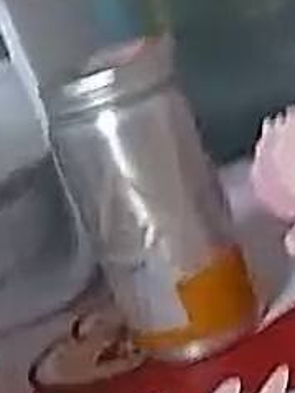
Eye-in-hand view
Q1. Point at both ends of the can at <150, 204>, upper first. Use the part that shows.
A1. <98, 52> and <204, 356>

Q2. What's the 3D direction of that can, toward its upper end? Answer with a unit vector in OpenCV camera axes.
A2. x=-0.33, y=-0.92, z=-0.22

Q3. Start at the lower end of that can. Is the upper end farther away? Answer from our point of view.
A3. no

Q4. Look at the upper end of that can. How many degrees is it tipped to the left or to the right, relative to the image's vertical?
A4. 19° left

